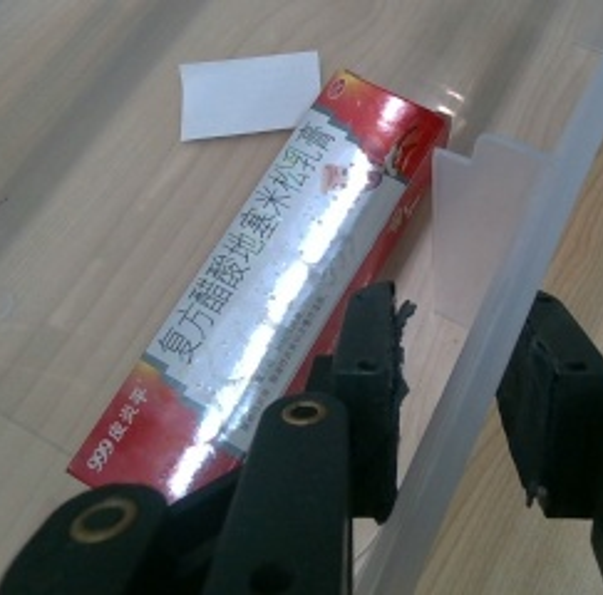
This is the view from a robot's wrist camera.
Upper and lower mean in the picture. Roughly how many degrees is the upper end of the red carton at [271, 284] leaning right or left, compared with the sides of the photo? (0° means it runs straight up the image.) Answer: Right by 35 degrees.
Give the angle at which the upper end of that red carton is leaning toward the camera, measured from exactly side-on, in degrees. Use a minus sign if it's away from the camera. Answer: -6
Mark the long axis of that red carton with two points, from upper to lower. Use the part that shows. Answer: [412, 86] and [118, 502]
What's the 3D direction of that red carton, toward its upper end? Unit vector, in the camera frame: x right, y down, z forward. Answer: x=0.56, y=-0.82, z=0.09
